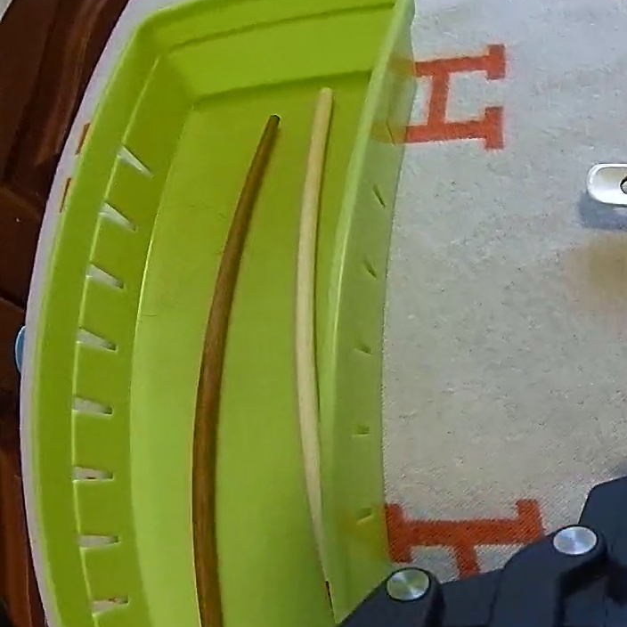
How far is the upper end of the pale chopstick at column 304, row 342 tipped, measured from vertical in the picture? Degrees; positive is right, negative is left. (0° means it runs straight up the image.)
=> -1
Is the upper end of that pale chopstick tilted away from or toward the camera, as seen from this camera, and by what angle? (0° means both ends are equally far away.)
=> 14° away
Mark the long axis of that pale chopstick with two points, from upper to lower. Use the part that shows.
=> column 330, row 87 and column 335, row 596
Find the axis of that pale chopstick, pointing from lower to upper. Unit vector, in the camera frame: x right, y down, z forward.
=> (0.02, -0.97, 0.24)
